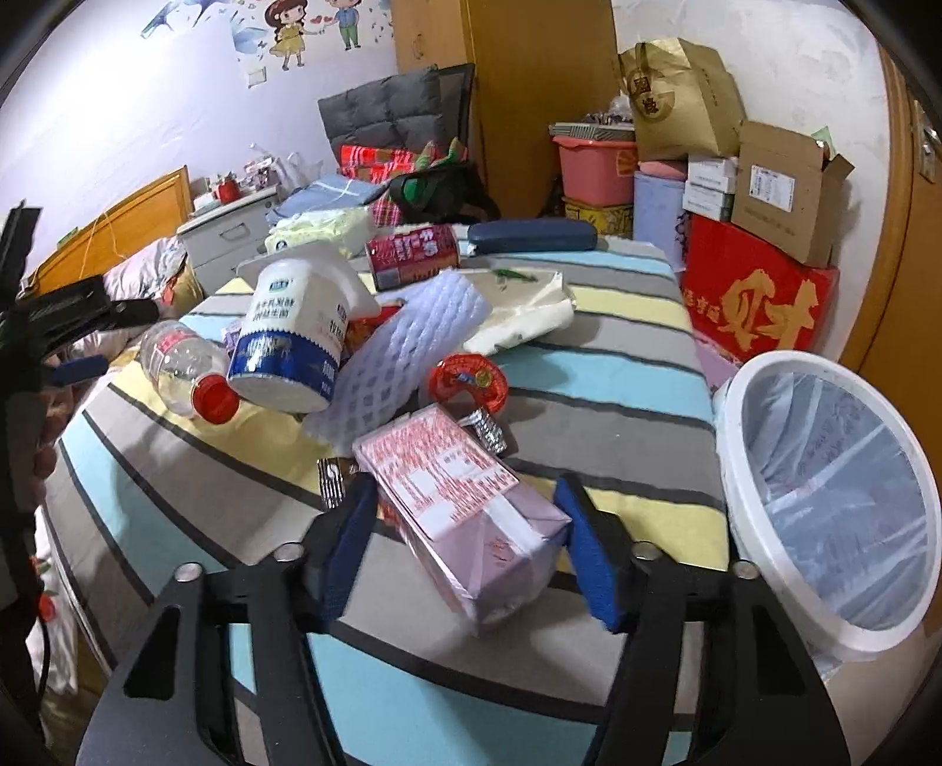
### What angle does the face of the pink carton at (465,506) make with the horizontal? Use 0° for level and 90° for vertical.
1°

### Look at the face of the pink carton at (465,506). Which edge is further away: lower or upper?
Upper

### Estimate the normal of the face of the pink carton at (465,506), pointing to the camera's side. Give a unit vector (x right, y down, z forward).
x=-0.08, y=-0.75, z=-0.66

